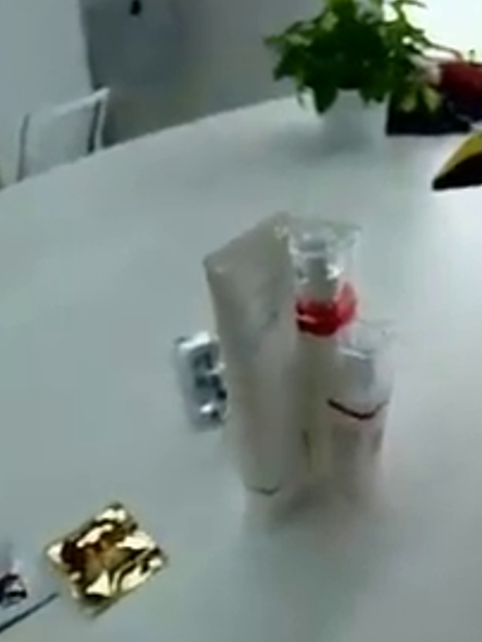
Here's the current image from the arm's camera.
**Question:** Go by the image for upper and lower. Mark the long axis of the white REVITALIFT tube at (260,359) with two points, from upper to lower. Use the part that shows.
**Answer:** (246,220) and (273,498)

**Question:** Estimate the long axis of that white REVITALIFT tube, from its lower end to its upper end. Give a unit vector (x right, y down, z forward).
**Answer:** (-0.10, -0.86, -0.49)

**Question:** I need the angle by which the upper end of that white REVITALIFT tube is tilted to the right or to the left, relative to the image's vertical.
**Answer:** Left by 5°

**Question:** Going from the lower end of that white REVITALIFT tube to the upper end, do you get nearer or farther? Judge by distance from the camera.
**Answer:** Nearer

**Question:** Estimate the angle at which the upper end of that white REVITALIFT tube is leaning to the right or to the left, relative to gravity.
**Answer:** Left by 1°

